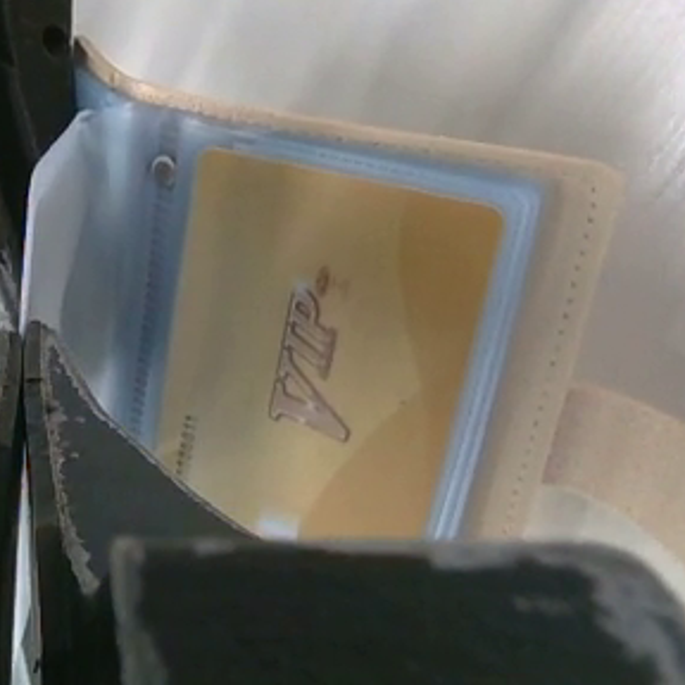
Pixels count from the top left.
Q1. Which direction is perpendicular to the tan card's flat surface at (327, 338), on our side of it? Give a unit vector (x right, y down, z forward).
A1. (-0.44, 0.20, -0.88)

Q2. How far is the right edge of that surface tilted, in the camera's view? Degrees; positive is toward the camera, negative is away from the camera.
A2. 27

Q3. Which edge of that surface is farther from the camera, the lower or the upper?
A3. Lower

